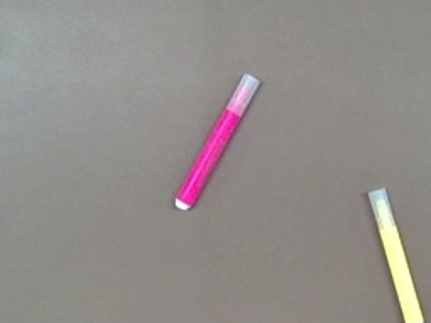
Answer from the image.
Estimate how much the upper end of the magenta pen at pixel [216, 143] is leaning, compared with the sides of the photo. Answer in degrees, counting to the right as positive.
29
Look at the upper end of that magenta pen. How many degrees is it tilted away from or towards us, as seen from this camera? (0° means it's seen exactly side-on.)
0 degrees
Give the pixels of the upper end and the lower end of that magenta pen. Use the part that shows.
[253, 76] and [179, 208]
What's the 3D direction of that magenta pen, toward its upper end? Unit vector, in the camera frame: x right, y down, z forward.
(0.49, -0.87, -0.02)
